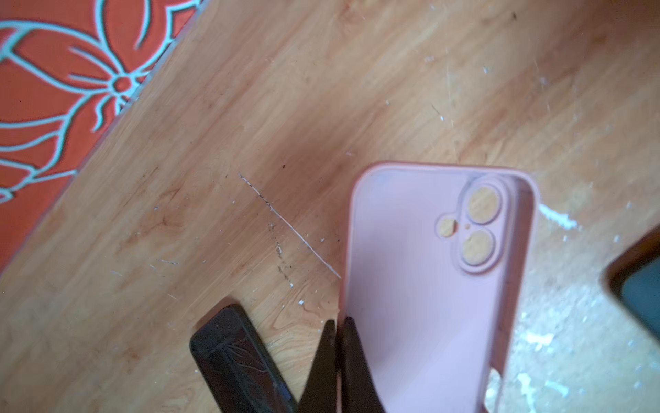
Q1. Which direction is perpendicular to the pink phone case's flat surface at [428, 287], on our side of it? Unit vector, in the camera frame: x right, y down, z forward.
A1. x=0.04, y=0.21, z=-0.98

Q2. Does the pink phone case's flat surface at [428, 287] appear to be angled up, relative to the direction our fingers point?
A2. yep

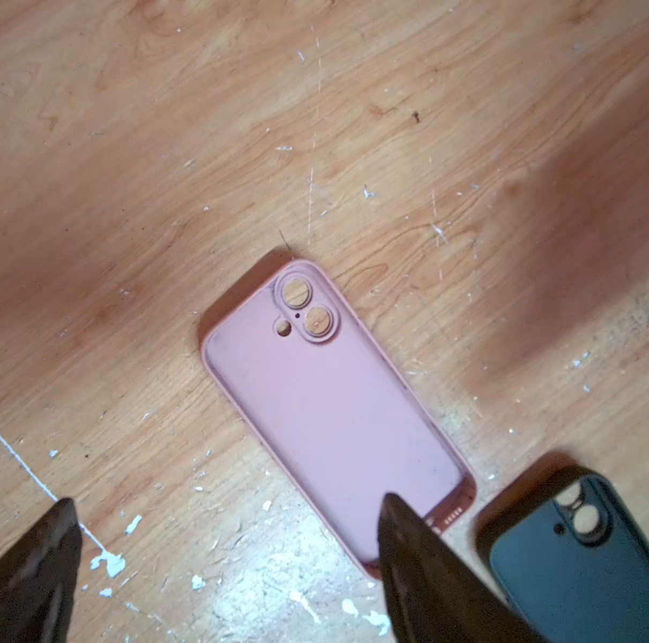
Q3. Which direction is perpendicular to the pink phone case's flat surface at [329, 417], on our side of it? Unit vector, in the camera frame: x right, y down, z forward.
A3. x=0.31, y=0.03, z=-0.95

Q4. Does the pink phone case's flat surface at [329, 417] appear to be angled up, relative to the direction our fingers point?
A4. yep

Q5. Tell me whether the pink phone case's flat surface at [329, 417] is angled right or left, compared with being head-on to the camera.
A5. right

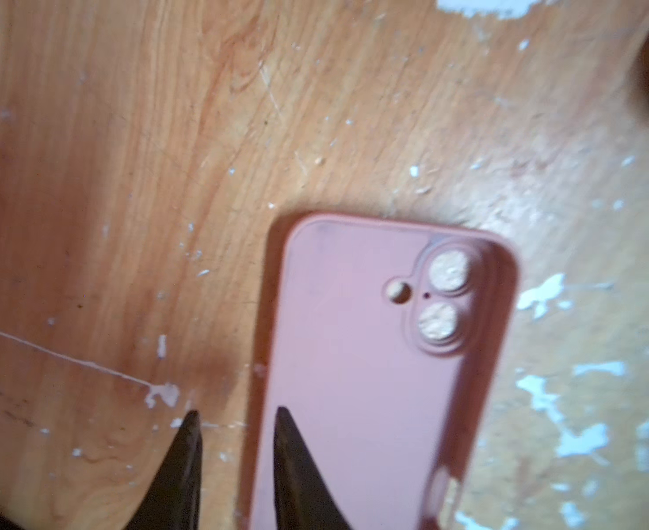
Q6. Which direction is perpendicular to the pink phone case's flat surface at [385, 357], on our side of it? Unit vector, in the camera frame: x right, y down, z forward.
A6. x=0.14, y=0.21, z=-0.97

